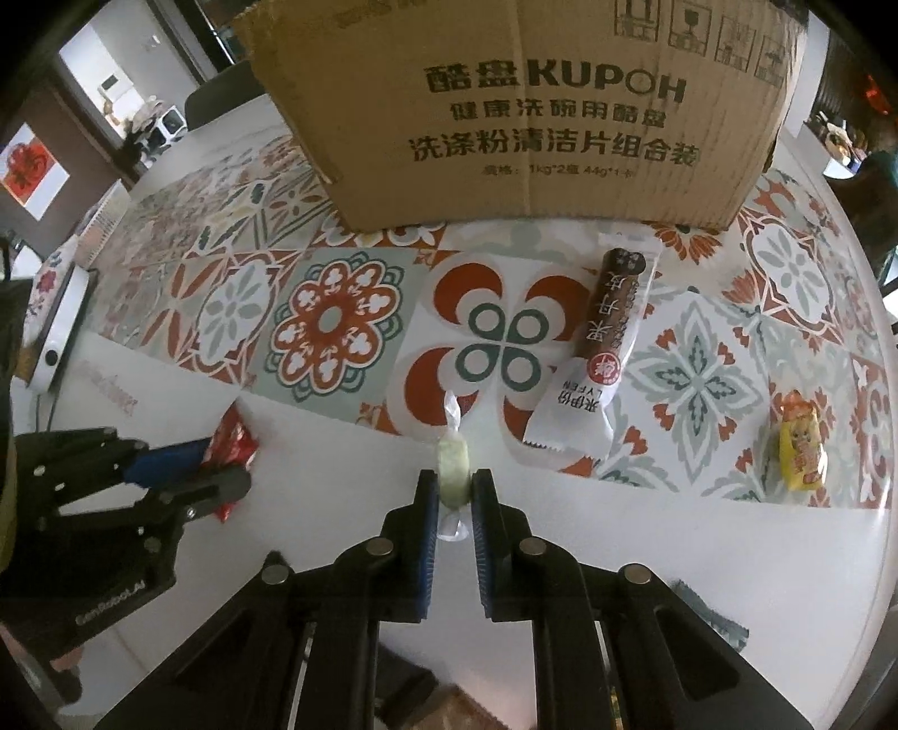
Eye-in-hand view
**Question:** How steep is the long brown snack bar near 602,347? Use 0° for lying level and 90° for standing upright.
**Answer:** 2°

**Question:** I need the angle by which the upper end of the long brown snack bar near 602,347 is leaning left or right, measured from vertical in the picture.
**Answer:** Right by 20°

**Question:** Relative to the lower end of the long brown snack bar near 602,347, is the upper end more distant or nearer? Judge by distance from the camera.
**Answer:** More distant

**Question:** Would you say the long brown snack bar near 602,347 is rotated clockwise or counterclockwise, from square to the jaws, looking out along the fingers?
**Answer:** Clockwise

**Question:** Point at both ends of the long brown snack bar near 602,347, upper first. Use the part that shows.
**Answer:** 639,235 and 556,456

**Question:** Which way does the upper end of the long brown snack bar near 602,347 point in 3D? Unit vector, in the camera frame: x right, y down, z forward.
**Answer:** x=0.47, y=-0.85, z=0.22

